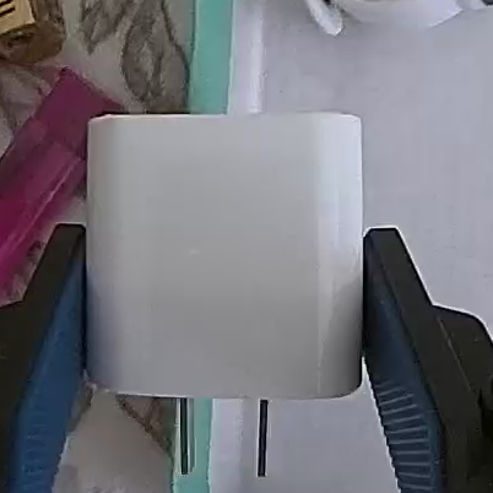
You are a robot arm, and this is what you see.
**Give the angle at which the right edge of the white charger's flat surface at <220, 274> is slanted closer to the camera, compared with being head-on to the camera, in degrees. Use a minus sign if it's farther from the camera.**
3

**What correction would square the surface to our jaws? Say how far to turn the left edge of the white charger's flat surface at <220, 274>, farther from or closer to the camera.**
Turn it closer to the camera by 3 degrees

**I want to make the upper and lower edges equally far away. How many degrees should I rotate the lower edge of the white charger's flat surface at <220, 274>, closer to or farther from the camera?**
Turn it closer to the camera by 6 degrees

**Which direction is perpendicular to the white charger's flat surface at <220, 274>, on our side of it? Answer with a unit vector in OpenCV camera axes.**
x=-0.01, y=0.08, z=-1.00

